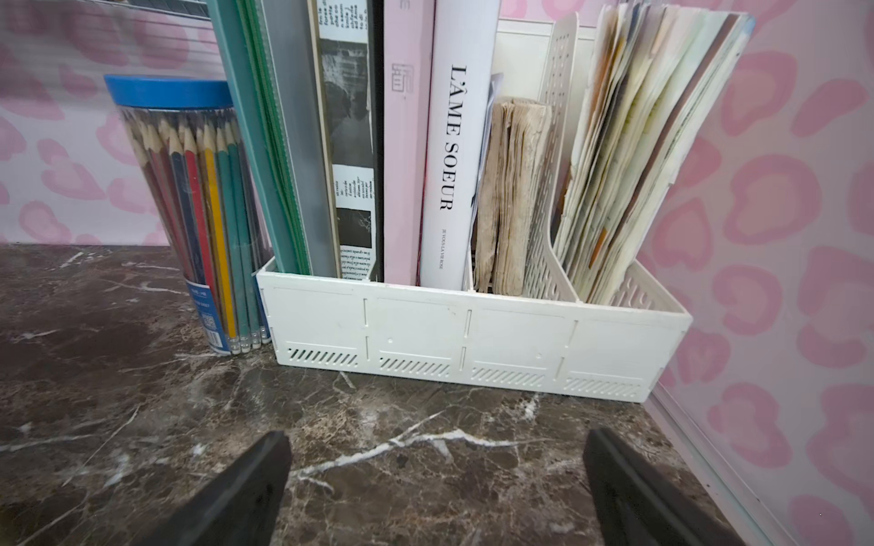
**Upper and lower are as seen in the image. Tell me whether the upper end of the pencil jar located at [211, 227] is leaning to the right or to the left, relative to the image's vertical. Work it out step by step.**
Ends: upper [174, 77]; lower [242, 353]
Result: Left.

